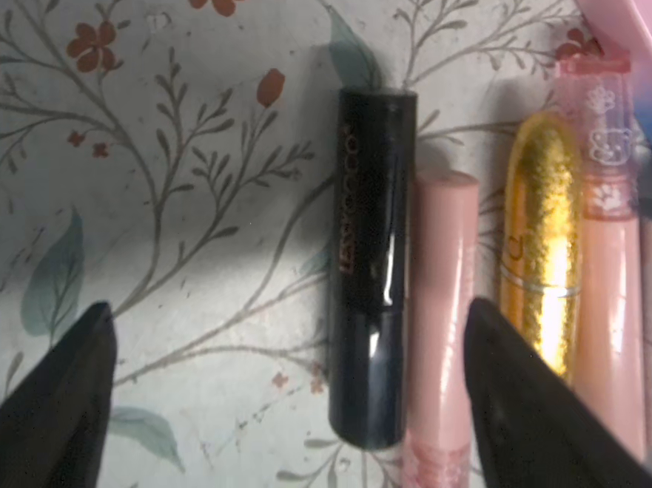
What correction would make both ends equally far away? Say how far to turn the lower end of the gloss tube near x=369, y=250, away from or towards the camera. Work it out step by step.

Ends: lower x=366, y=448; upper x=372, y=89
Axis, upper to lower (right, down, forward): (-0.03, 0.92, 0.40)
Result: Turn it 26° towards the camera

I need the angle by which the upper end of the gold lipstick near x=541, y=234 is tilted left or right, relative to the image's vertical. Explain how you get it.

Ends: upper x=542, y=111; lower x=539, y=374
Result: 1° right

